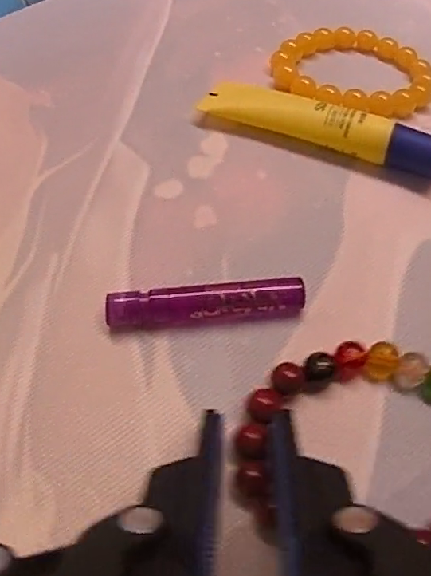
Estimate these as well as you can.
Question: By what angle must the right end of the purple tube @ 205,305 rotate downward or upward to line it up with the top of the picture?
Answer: turn it downward by 6°

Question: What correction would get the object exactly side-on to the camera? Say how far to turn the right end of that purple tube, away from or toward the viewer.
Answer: turn it toward the viewer by 1°

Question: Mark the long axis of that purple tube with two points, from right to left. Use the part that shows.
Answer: 305,295 and 105,315

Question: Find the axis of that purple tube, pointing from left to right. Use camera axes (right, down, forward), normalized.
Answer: x=0.99, y=-0.10, z=0.03

